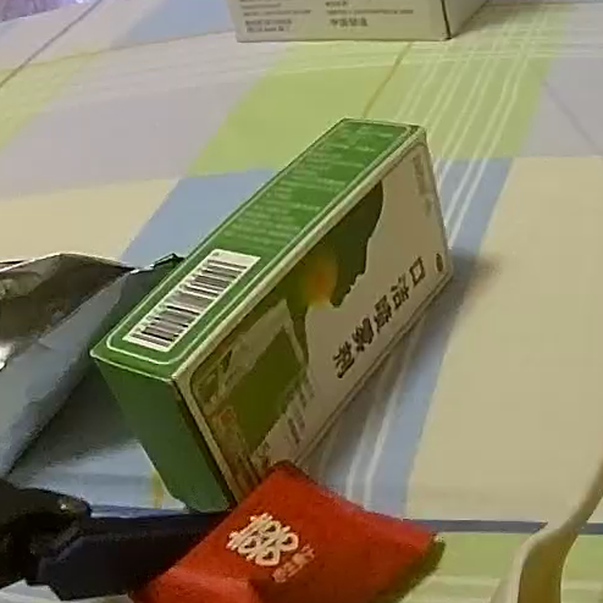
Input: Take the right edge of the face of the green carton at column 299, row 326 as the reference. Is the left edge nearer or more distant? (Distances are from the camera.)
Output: Nearer
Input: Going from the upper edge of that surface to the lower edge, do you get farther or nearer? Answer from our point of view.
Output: Farther
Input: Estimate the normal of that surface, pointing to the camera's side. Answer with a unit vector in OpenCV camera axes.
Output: (0.75, 0.18, -0.63)
